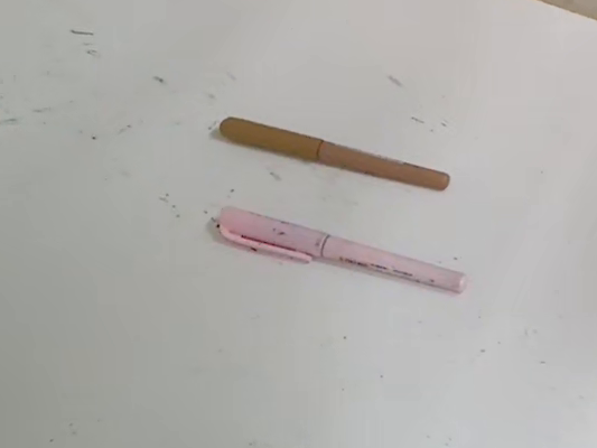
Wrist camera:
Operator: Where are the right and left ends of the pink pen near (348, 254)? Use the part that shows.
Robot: (465, 282) and (215, 222)
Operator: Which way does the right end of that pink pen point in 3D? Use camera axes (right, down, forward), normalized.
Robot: (0.92, 0.25, -0.29)
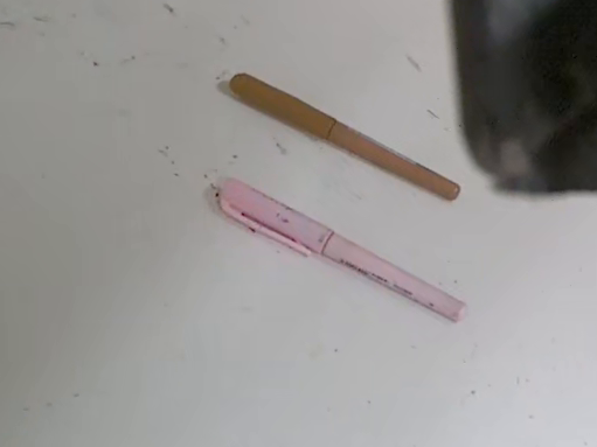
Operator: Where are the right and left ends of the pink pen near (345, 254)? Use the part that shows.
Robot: (463, 313) and (214, 190)
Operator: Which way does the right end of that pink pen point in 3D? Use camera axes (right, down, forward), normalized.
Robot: (0.88, 0.45, -0.16)
